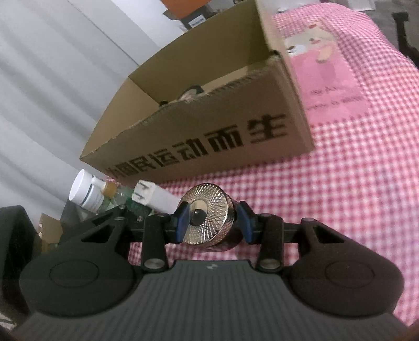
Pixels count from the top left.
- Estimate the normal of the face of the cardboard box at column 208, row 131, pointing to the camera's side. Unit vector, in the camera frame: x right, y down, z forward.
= x=-0.11, y=0.88, z=-0.45
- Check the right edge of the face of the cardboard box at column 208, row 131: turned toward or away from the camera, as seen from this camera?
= toward the camera
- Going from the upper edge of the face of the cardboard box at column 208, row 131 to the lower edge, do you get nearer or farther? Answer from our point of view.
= farther
